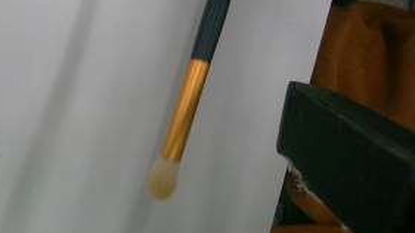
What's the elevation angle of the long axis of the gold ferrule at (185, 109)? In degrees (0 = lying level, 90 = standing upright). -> 12°
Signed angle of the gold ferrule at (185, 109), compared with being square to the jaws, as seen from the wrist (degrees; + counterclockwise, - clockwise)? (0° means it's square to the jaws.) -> -18
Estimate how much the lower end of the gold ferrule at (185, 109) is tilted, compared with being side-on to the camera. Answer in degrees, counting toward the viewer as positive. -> -2
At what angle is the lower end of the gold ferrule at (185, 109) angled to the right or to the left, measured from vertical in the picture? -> 17° to the left
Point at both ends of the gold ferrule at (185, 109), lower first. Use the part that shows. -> (170, 159) and (201, 59)
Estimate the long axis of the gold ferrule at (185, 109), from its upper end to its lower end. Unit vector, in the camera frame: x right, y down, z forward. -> x=-0.30, y=0.95, z=0.03
